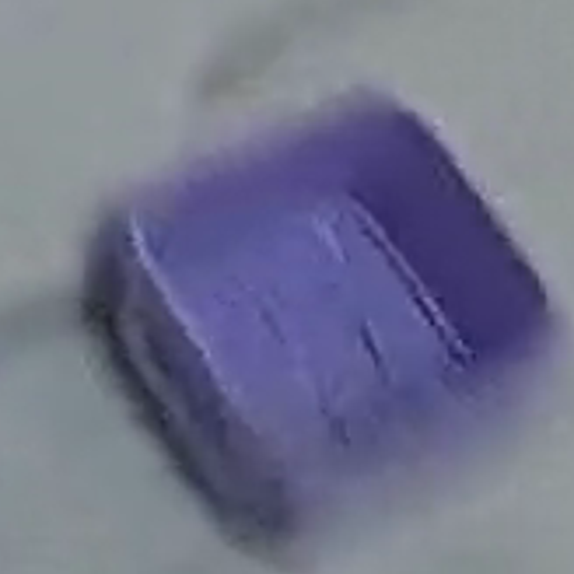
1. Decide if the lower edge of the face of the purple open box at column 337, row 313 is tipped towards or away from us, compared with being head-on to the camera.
Towards.
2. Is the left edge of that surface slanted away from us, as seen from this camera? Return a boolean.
False
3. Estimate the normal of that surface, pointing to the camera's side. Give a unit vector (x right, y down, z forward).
x=0.11, y=-0.48, z=-0.87
